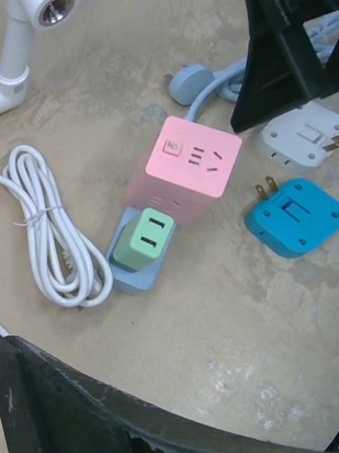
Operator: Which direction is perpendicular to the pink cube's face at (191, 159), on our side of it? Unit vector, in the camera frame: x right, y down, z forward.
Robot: (0.36, -0.37, -0.86)
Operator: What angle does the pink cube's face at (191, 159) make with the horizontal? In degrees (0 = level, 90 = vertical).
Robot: 1°
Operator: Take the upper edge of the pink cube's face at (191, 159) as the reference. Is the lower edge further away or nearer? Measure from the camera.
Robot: Nearer
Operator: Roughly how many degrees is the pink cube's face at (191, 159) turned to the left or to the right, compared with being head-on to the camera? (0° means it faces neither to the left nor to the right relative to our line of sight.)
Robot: 25° right
